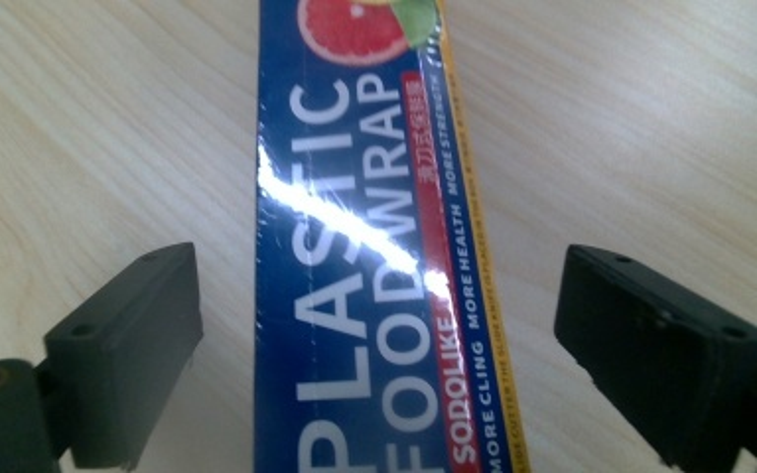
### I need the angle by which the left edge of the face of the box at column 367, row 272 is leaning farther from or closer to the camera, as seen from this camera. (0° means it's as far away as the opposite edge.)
closer to the camera by 2 degrees

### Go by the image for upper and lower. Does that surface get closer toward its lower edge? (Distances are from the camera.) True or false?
true

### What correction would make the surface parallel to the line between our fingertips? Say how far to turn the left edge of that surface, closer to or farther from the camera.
turn it closer to the camera by 2 degrees

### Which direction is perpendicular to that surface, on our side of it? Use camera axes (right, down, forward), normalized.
x=0.06, y=-0.30, z=-0.95

